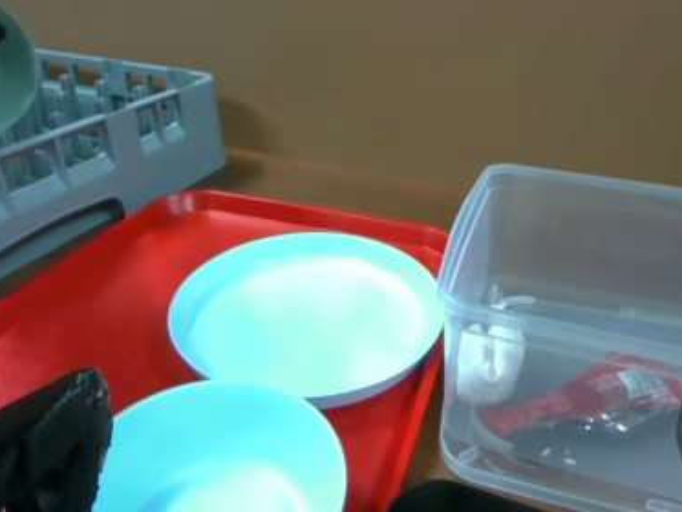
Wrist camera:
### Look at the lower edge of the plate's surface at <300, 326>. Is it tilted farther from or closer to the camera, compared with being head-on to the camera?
Closer.

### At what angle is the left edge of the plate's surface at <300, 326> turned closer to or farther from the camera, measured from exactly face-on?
5° farther.

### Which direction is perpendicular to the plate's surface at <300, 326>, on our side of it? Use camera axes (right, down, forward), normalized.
[-0.01, -0.84, -0.54]

